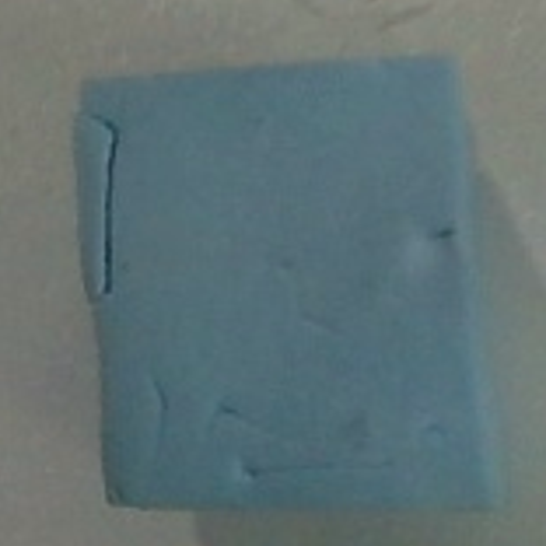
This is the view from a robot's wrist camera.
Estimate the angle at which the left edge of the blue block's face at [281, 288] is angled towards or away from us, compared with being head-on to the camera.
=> 9 degrees away from us
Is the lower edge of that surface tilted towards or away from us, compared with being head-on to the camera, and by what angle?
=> 6 degrees towards us
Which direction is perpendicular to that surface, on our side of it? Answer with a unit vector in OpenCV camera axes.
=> x=-0.16, y=-0.12, z=-0.98
